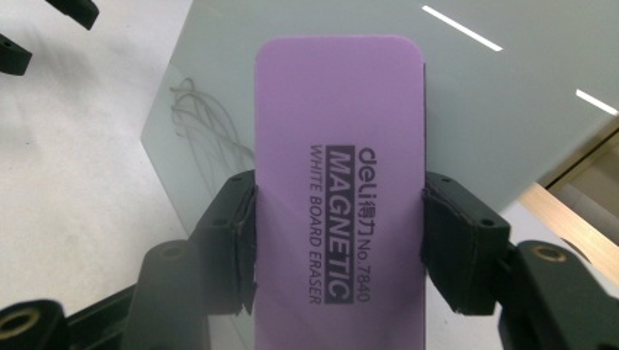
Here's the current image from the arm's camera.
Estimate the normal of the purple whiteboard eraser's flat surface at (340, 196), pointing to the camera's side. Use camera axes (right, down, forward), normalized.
[-0.08, 0.03, -1.00]
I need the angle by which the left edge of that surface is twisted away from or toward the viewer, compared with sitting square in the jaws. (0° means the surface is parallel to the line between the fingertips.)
5° away
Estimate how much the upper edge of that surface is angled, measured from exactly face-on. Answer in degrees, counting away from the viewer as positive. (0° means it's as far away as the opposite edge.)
-5
